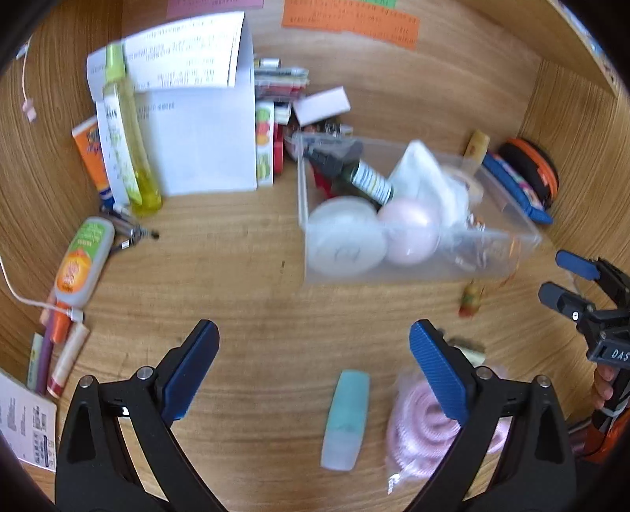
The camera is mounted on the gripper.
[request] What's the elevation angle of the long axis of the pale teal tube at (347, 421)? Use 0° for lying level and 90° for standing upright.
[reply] 1°
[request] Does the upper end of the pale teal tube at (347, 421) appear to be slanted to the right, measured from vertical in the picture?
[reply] Yes
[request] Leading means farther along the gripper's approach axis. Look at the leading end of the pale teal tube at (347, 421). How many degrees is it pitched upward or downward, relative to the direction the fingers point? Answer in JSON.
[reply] {"direction": "up", "degrees": 32}
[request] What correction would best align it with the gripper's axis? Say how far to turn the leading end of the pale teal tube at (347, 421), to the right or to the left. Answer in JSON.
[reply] {"turn": "left", "degrees": 15}
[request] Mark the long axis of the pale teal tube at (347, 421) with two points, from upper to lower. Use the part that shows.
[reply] (357, 370) and (335, 471)
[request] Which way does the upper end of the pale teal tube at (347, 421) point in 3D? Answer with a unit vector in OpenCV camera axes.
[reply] [0.22, -0.71, 0.66]
